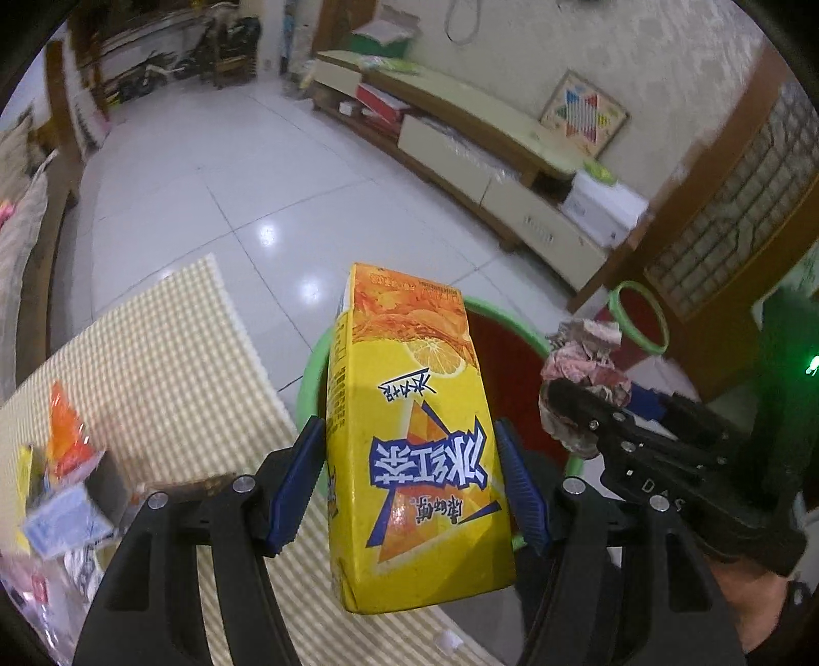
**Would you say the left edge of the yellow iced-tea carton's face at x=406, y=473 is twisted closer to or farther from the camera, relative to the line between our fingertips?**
Closer.

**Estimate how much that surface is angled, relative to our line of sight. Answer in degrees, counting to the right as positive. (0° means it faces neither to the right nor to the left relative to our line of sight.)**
17

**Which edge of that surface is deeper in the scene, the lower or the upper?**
Upper.

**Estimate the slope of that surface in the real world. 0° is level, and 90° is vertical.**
9 deg.

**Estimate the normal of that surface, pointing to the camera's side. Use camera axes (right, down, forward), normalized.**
(0.30, -0.58, -0.76)

